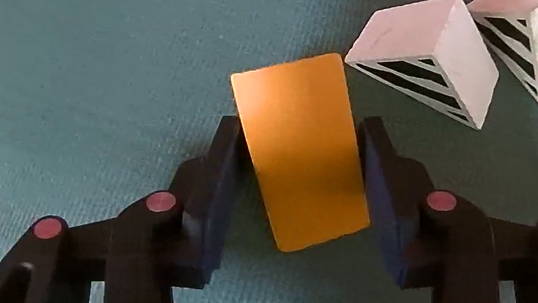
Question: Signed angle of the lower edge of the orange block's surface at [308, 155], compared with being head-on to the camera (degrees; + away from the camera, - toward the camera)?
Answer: 22

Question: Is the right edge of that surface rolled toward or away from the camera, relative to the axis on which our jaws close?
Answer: Away from the camera

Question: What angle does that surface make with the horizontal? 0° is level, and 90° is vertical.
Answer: 42°

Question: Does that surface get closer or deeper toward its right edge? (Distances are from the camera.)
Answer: Deeper

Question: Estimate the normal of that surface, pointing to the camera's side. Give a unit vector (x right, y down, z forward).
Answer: [0.11, 0.37, -0.92]

